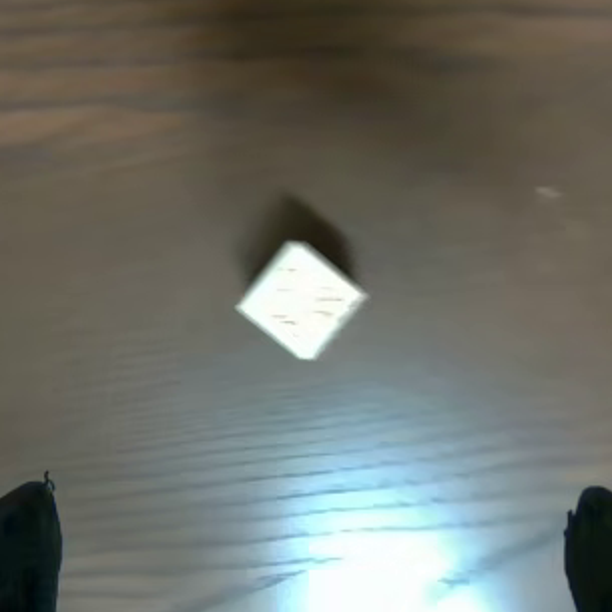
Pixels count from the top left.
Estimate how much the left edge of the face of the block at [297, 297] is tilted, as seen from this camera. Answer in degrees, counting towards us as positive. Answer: -2
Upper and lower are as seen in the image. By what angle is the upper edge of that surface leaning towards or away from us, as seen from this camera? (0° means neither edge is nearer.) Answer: 3° towards.
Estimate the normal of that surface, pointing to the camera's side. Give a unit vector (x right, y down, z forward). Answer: (-0.03, 0.06, -1.00)
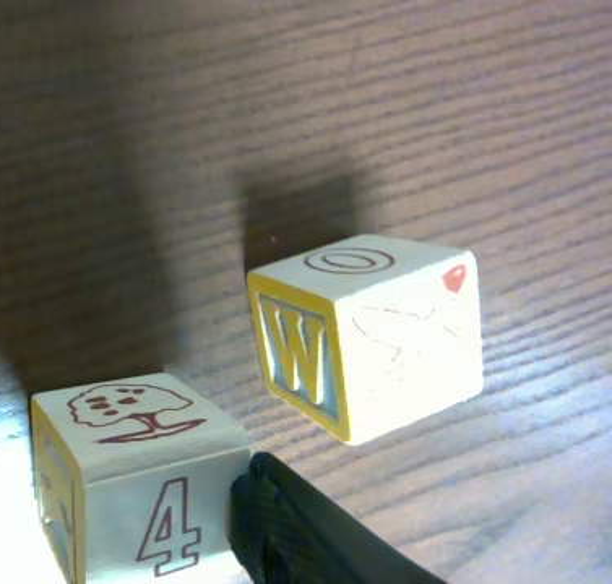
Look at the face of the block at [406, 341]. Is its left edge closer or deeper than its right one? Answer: Closer.
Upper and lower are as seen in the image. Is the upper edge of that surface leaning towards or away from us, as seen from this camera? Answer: Towards.
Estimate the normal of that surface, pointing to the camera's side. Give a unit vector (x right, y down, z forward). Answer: (0.59, 0.20, -0.78)
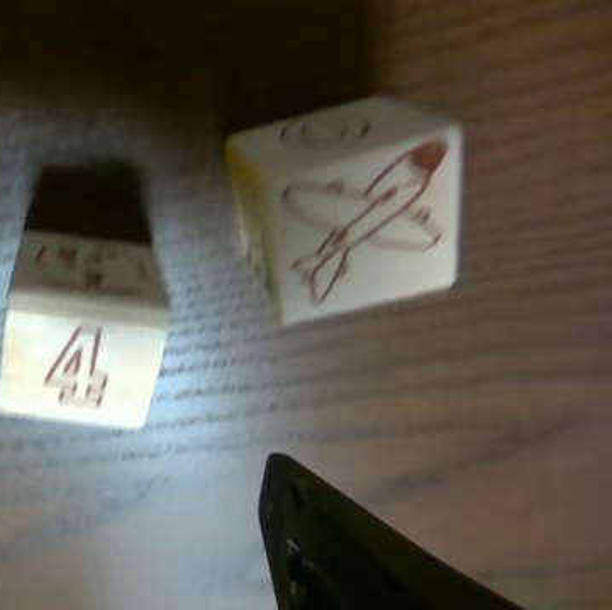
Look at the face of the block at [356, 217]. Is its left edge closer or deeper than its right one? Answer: Closer.
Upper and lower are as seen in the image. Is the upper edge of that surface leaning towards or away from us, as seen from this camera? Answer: Towards.
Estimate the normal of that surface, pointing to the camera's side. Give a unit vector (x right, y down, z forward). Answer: (0.33, 0.45, -0.83)
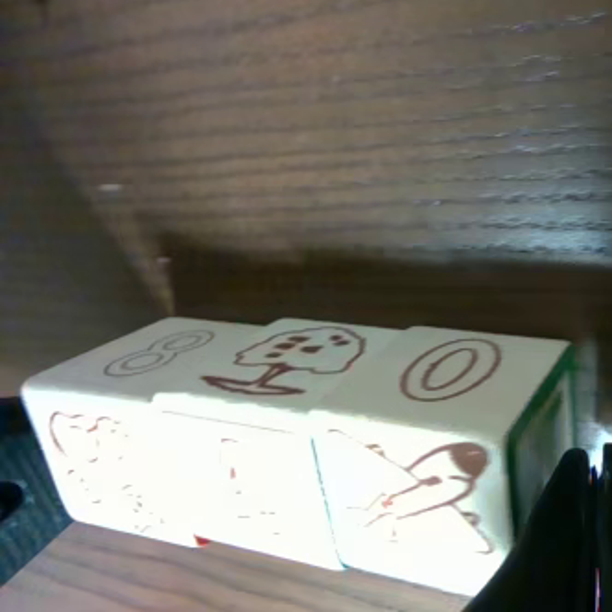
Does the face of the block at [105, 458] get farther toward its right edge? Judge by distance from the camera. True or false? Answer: False.
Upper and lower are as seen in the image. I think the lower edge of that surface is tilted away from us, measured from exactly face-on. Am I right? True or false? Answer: True.
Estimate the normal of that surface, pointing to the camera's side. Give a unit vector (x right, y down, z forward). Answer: (-0.62, 0.40, -0.68)
